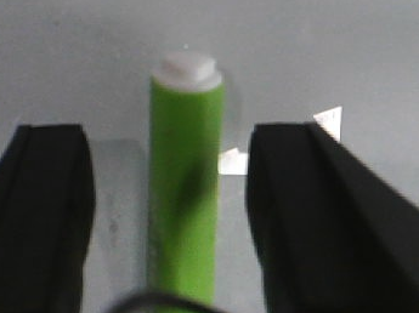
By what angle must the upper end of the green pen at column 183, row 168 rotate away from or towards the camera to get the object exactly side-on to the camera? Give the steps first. Ends: upper column 189, row 51; lower column 177, row 300
Axis, lower to upper (right, down, forward): [0.06, -0.89, -0.45]
Result: Turn it 29 degrees away from the camera.
